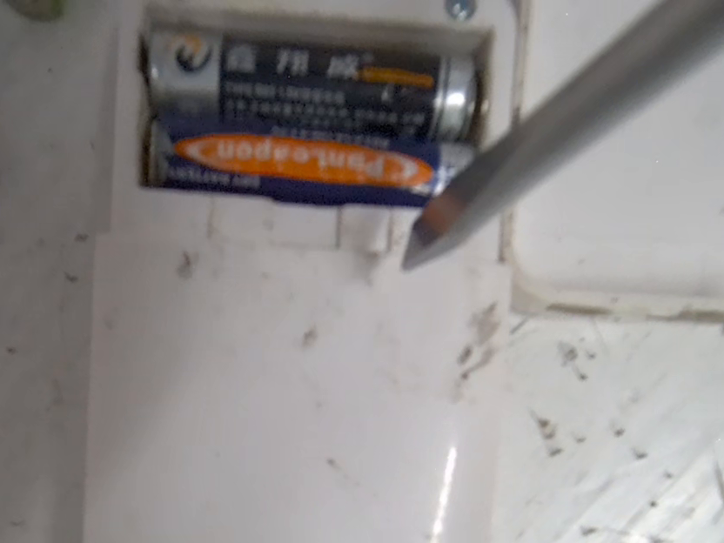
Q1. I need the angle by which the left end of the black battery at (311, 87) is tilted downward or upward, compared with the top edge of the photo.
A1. up by 6°

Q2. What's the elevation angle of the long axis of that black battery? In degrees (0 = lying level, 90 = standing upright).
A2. 4°

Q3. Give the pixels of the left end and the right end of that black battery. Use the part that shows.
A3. (146, 68) and (477, 105)

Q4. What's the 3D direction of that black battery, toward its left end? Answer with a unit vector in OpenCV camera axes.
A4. x=-0.99, y=-0.13, z=-0.10

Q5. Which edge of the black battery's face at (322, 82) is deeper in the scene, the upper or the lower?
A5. upper

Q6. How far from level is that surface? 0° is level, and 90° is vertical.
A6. 4°

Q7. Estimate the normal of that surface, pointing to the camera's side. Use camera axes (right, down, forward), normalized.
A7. x=0.13, y=-0.24, z=-0.96

